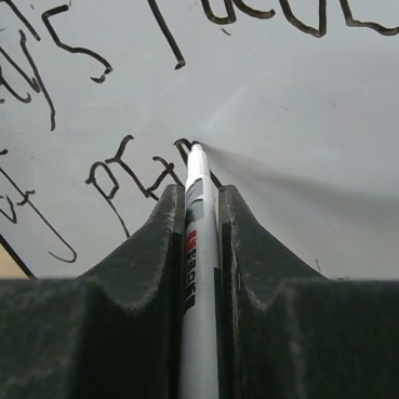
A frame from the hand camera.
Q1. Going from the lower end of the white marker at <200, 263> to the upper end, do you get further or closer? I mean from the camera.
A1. further

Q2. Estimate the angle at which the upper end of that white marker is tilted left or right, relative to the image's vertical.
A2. 0 deg

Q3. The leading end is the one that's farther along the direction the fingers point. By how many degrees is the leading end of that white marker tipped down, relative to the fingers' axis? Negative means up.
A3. 26

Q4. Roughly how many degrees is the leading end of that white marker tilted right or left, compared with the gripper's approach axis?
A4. 1 deg left

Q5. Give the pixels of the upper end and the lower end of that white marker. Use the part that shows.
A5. <199, 143> and <201, 398>

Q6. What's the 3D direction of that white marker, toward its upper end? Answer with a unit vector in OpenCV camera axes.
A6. [0.00, -0.45, 0.89]

